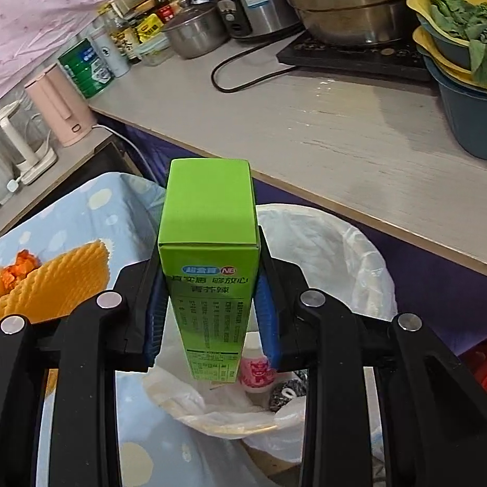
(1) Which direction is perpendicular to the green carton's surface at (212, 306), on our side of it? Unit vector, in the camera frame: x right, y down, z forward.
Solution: x=0.01, y=0.76, z=-0.65
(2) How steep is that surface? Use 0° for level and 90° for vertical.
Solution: 86 degrees
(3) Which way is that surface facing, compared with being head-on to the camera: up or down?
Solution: down
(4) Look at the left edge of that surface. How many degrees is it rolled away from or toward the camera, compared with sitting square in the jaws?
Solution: away by 4 degrees
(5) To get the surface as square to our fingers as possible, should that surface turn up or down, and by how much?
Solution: turn it up by 20 degrees
